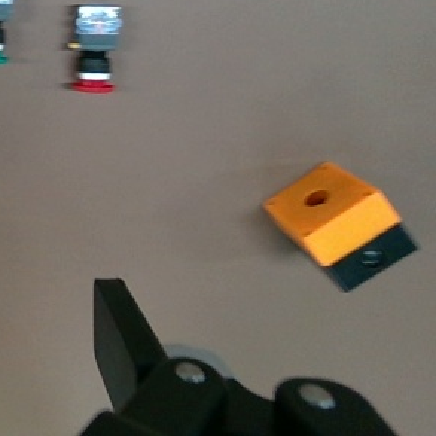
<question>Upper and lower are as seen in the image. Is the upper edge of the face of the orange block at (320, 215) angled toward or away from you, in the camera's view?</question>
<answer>Away from me</answer>
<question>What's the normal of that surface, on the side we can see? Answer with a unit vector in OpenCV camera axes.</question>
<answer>x=-0.52, y=-0.68, z=-0.52</answer>
